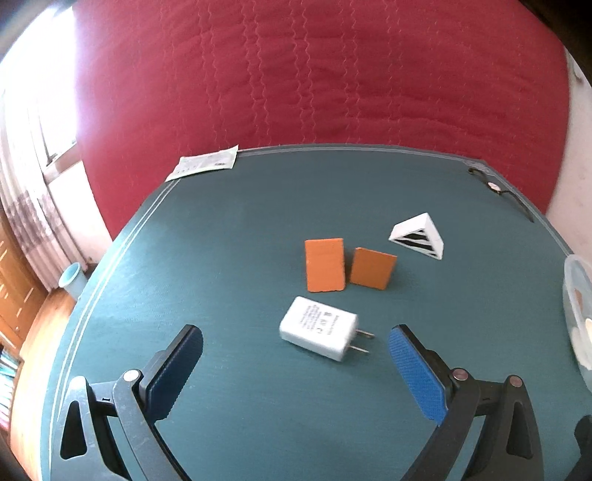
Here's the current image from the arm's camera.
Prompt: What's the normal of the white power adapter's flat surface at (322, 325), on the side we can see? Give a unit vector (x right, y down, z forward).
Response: (-0.11, -0.74, -0.66)

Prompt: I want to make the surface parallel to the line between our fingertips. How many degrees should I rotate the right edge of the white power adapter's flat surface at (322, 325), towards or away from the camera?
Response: Turn it 7 degrees away from the camera.

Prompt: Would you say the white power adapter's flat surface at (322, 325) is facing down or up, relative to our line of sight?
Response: Up.

